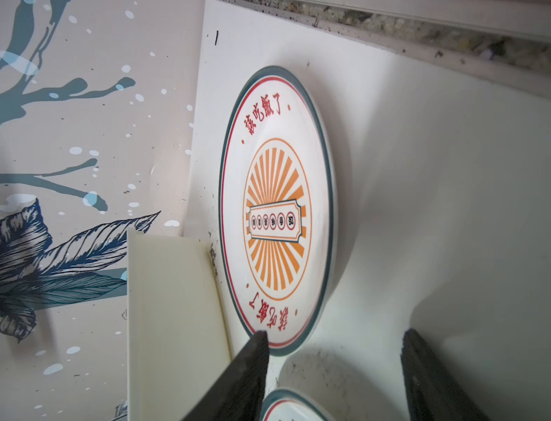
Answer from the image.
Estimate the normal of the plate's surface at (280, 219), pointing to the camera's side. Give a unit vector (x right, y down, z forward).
(-0.89, 0.01, -0.45)

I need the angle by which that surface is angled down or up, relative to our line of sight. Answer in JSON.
{"direction": "down", "degrees": 4}

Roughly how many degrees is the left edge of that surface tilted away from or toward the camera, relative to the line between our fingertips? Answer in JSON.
{"direction": "away", "degrees": 49}

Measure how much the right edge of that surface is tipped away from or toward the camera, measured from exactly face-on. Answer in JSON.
{"direction": "toward", "degrees": 62}

